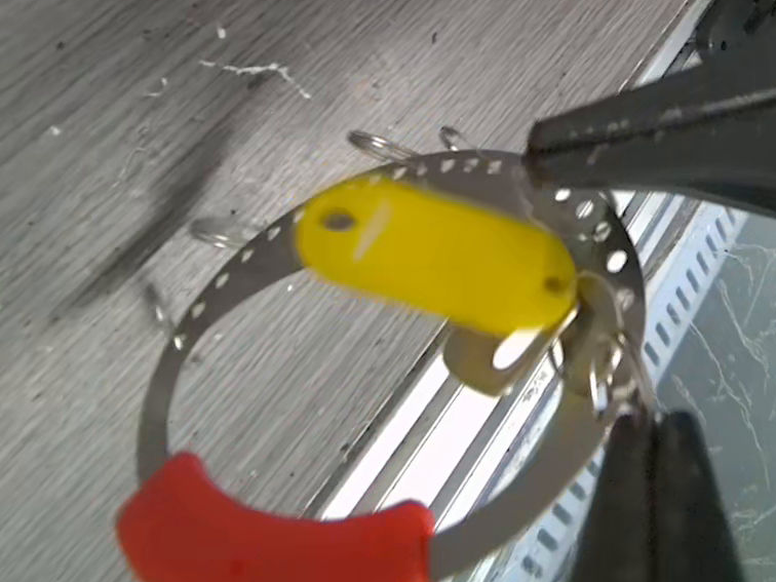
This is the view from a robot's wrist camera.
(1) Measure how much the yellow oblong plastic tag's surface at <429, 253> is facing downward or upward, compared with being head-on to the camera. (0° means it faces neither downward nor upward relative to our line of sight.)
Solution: 11° upward.
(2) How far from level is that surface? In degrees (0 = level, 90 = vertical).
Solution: 41°.
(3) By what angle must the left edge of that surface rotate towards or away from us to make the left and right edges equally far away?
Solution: 0°.
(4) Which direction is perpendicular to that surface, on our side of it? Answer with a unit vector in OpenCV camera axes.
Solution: x=-0.06, y=-0.15, z=-0.99
